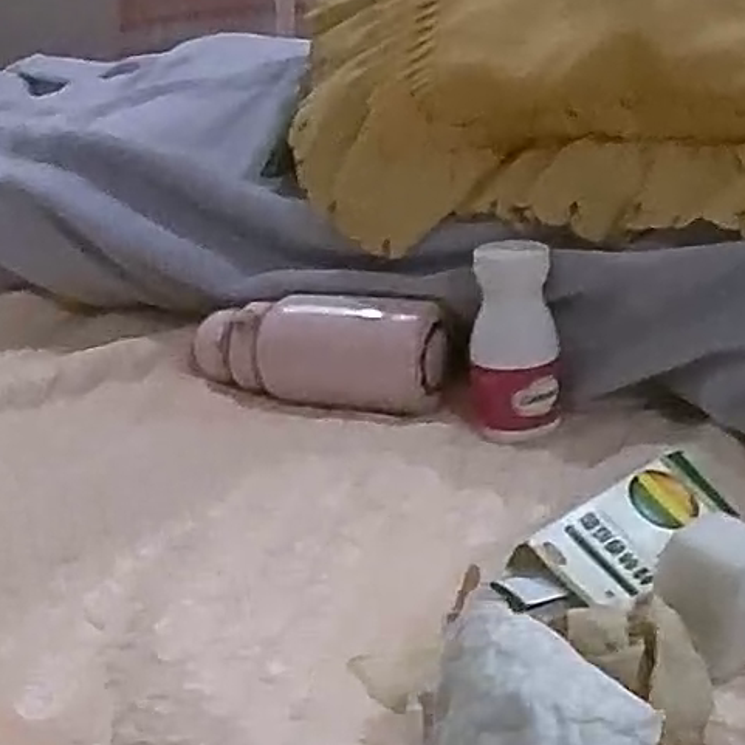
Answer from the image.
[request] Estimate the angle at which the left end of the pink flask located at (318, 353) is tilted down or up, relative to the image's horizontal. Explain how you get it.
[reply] Ends: left (190, 345); right (446, 365)
Result: 4 degrees up
